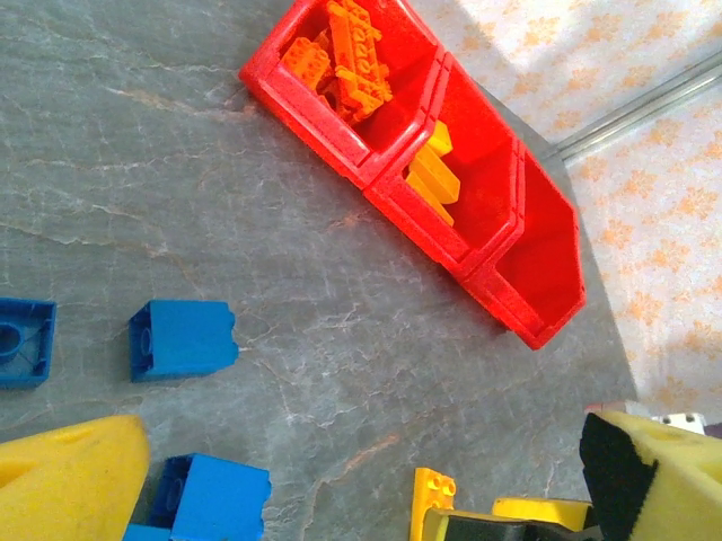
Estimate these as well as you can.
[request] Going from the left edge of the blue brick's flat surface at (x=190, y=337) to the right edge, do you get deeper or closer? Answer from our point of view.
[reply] Deeper
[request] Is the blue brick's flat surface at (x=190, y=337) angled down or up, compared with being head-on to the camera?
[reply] Up
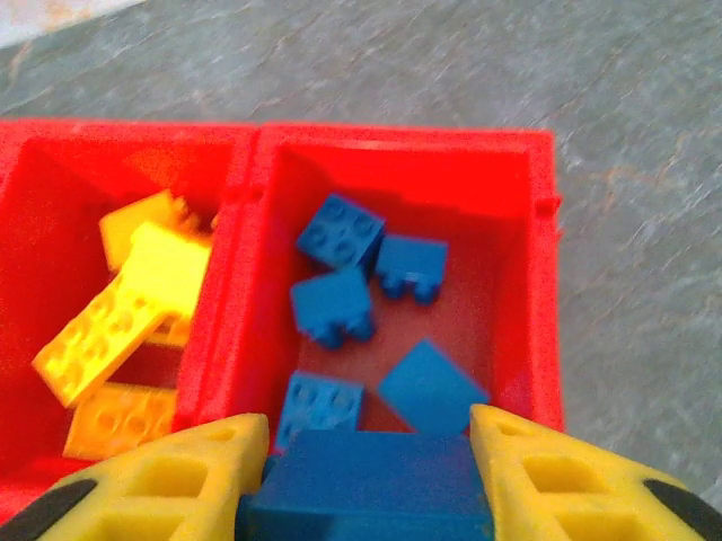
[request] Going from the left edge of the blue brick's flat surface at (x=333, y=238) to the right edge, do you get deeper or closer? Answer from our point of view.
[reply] Closer
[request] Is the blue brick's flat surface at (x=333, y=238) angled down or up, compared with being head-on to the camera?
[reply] Up
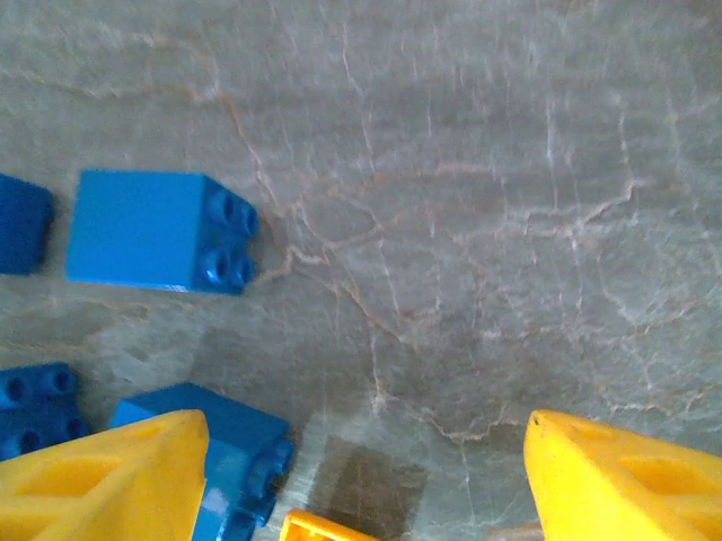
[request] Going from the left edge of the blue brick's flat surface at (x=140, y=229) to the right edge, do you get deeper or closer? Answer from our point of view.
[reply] Closer
